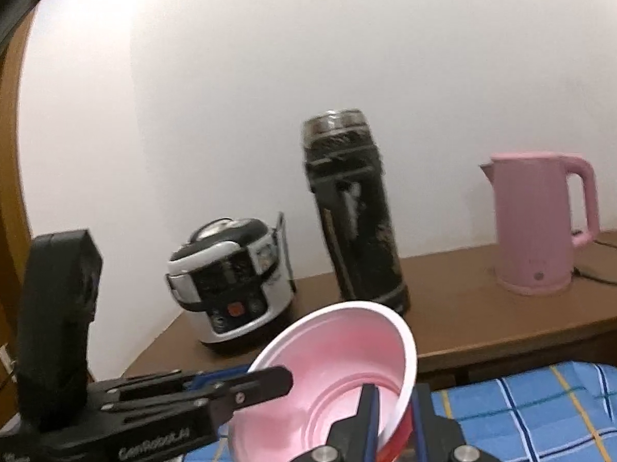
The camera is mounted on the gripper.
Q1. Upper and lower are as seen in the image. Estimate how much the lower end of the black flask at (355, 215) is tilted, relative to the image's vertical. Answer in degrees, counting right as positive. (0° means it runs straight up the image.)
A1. 15

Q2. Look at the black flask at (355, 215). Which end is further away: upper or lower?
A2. lower

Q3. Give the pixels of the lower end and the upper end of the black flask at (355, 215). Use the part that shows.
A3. (383, 319) and (328, 111)

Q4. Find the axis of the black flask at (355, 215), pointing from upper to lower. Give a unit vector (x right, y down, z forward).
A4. [0.30, 0.94, 0.14]

